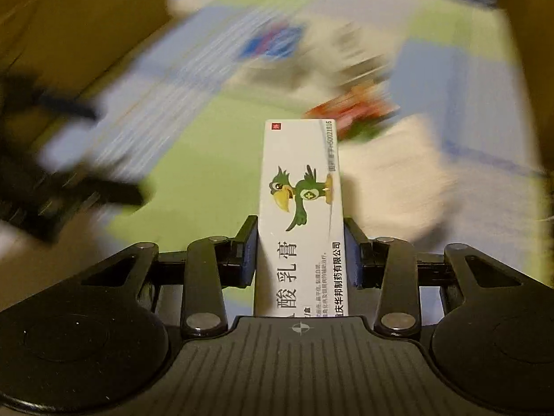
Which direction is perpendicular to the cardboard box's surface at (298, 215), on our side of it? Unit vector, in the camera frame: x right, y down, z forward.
[-0.08, -0.45, -0.89]
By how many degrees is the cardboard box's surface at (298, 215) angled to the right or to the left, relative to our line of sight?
to the left by 1 degree
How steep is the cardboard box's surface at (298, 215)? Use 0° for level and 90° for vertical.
5 degrees
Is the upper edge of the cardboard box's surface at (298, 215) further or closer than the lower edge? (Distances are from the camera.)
further
